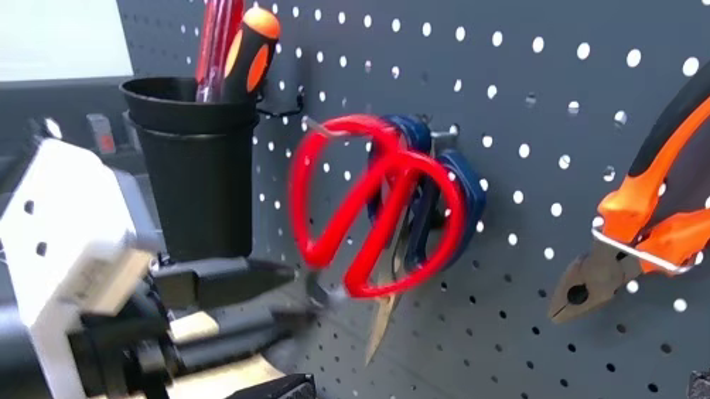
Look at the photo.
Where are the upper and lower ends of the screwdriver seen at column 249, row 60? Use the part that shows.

column 269, row 12 and column 230, row 106

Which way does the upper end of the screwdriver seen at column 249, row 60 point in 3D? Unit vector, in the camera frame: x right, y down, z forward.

[0.46, -0.86, -0.20]

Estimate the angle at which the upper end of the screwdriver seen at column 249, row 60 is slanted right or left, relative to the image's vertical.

22 degrees right

